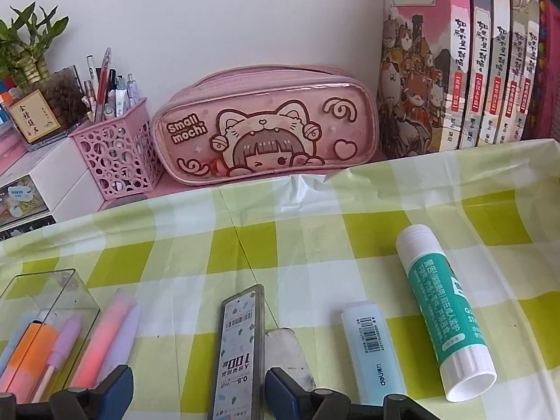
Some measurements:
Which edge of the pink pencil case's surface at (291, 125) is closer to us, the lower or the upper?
upper
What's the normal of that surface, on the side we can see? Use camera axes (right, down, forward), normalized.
(0.09, 0.48, -0.87)
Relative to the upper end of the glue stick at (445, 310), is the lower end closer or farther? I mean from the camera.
closer
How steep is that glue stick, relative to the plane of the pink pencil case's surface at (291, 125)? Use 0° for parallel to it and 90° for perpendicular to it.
84°
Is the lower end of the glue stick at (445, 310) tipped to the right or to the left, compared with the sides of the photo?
right
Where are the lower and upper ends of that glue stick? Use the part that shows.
(471, 398) and (409, 226)
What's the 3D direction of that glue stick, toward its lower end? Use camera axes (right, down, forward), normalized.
(0.03, 0.55, -0.83)
